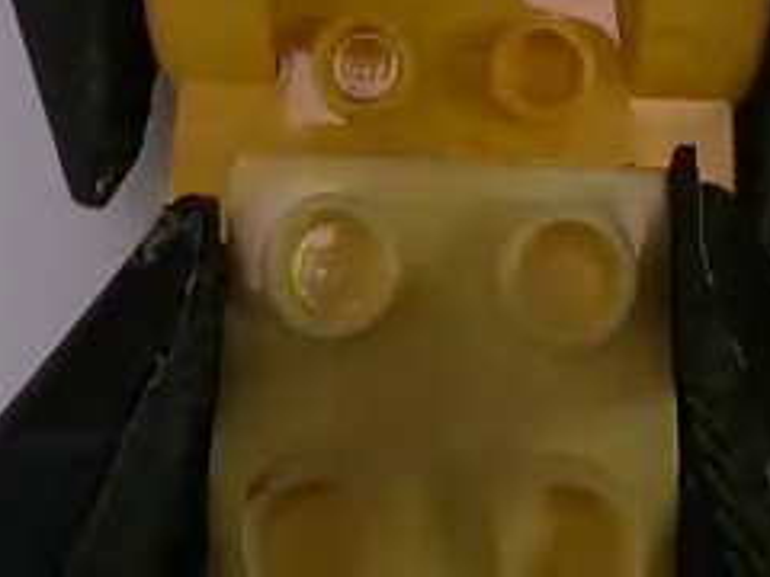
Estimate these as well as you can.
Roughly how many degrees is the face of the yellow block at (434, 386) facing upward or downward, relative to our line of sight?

7° down.

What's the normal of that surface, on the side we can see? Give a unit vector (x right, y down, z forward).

x=-0.02, y=0.05, z=-1.00

